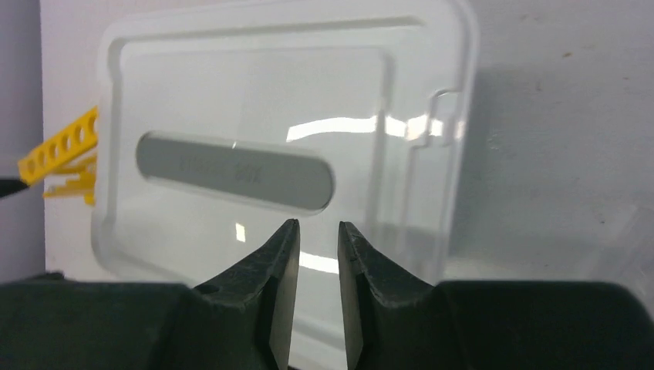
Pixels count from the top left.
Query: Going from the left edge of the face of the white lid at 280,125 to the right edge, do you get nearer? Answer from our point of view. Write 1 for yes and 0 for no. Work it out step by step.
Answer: Normal (right, down, forward): x=-0.43, y=-0.01, z=-0.90
Result: 1
